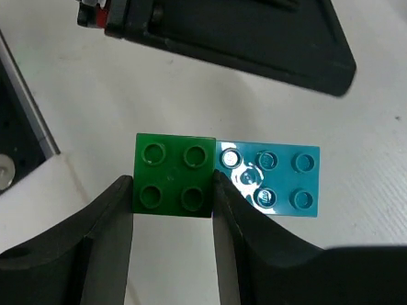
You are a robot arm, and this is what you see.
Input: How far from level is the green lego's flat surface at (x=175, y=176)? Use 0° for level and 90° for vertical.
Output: 18 degrees
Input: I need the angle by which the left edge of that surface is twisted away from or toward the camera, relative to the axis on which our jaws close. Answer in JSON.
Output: {"direction": "toward", "degrees": 1}
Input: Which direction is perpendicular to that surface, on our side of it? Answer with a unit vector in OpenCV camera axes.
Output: x=0.06, y=-0.04, z=-1.00
